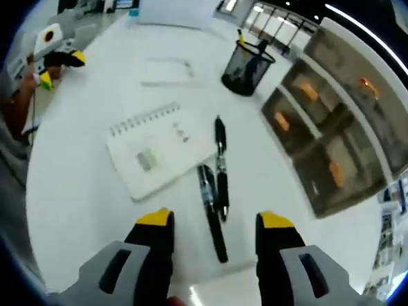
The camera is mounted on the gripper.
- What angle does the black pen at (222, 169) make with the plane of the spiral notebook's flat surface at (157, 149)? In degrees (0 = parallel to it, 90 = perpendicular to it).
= 2 deg
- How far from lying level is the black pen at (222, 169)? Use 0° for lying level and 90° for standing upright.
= 1 deg
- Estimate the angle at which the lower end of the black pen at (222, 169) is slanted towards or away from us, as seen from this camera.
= 30 deg towards
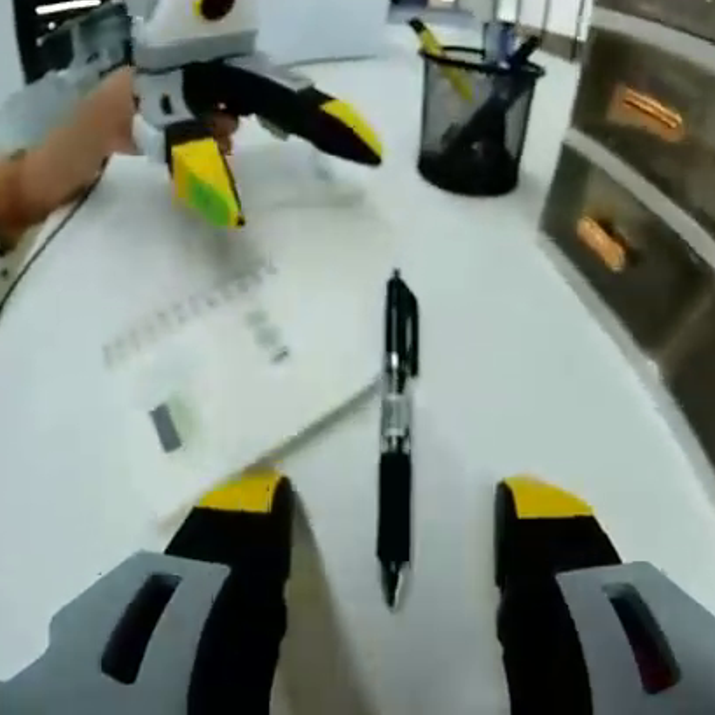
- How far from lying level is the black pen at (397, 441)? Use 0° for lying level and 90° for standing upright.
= 1 deg
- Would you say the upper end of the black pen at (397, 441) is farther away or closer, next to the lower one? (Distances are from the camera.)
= Farther away
